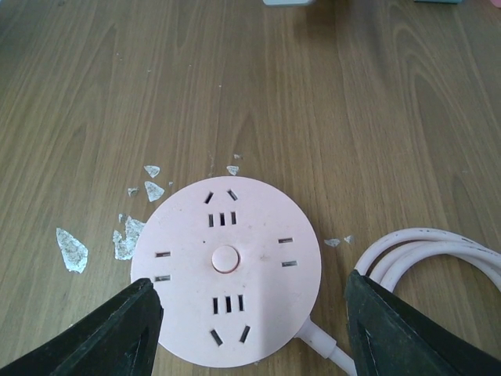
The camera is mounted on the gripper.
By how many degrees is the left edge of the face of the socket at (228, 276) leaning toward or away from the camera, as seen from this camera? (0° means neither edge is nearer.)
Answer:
6 degrees away
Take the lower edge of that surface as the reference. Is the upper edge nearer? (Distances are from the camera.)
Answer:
no
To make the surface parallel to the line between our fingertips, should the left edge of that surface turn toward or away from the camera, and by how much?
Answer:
turn it 1 degree toward the camera
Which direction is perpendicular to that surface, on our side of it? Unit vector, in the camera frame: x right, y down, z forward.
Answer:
x=-0.04, y=-0.46, z=-0.89
